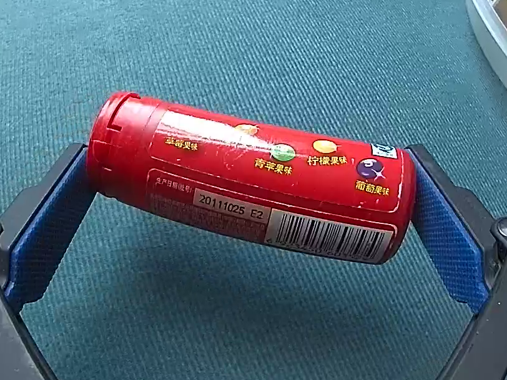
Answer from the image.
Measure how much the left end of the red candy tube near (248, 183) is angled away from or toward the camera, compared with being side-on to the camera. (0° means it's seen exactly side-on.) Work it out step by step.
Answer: Ends: left (90, 135); right (411, 212)
Axis, right to left (right, down, forward): [-0.97, -0.24, 0.06]
Result: away by 5°
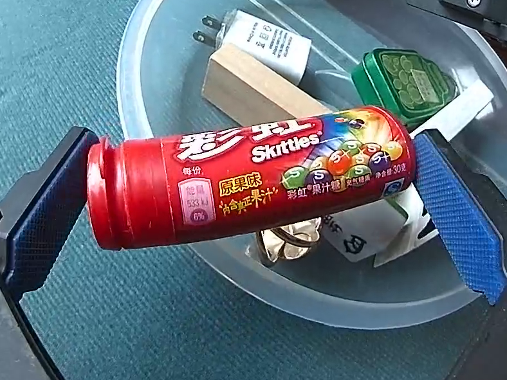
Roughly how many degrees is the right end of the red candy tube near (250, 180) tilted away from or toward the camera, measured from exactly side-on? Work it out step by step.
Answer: Ends: right (410, 136); left (87, 206)
Axis, left to right (right, down, forward): [0.96, -0.22, 0.18]
Result: away by 12°
